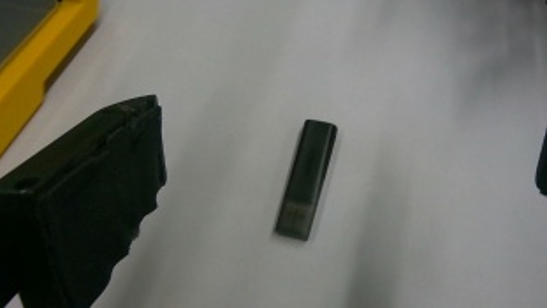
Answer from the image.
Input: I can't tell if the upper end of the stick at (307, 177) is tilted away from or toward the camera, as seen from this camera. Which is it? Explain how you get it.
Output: Ends: upper (322, 120); lower (291, 238)
Axis, lower to upper (right, down, forward): (0.28, -0.89, 0.37)
Result: away
